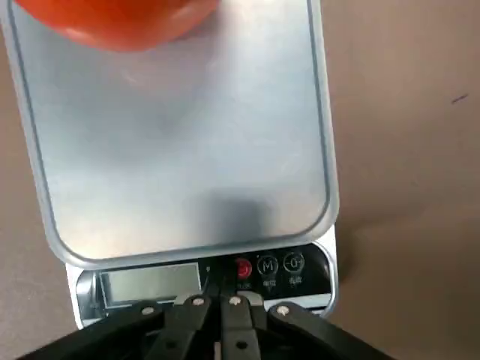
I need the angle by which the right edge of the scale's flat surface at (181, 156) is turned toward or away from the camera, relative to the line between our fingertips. 3 deg away
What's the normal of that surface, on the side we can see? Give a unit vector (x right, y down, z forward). x=0.03, y=0.08, z=-1.00
